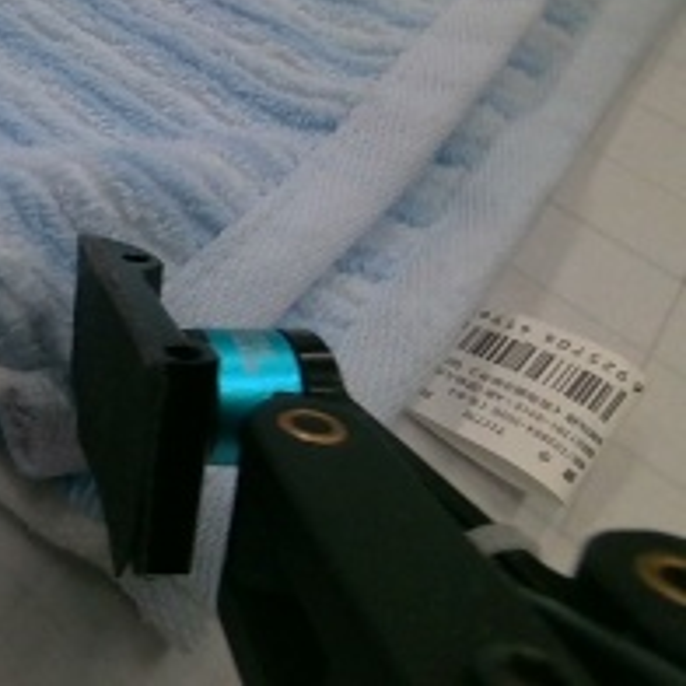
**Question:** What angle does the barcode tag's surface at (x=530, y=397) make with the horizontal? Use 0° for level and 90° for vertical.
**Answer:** 1°

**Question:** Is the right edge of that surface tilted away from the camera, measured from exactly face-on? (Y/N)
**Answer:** Y

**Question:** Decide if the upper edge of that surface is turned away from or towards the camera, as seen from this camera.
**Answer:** away

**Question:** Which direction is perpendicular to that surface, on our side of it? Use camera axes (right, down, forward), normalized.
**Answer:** (0.46, -0.45, -0.77)

